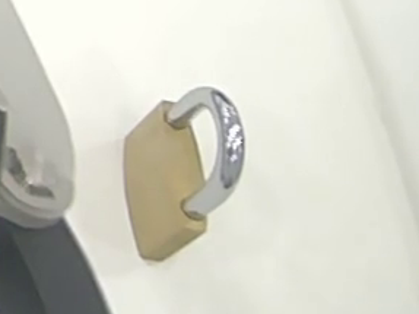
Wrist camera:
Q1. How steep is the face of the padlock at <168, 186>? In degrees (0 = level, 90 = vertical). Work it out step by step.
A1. Normal (right, down, forward): x=-0.82, y=-0.11, z=-0.56
Up: x=0.43, y=-0.40, z=-0.81
Result: 82°

